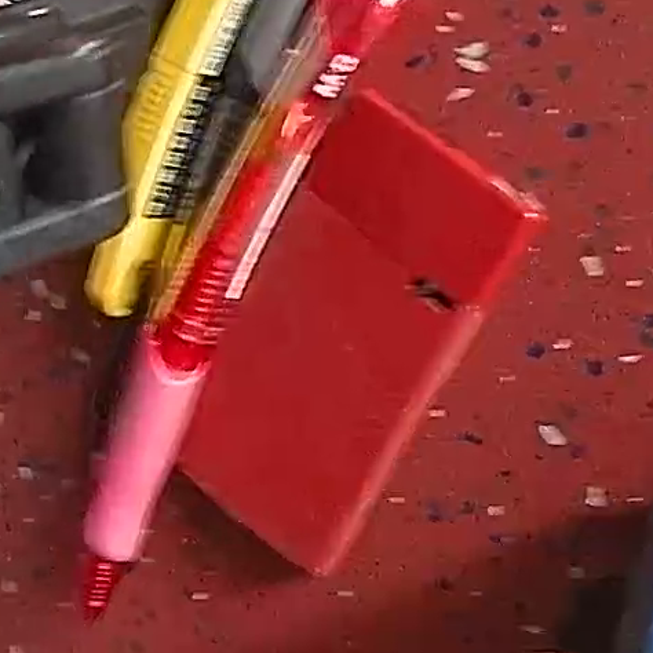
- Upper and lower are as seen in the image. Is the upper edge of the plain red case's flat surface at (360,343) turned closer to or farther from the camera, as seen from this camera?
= Closer
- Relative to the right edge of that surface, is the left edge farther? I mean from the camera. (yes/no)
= Yes
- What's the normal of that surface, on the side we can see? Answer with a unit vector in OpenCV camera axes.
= x=-0.43, y=0.14, z=-0.89
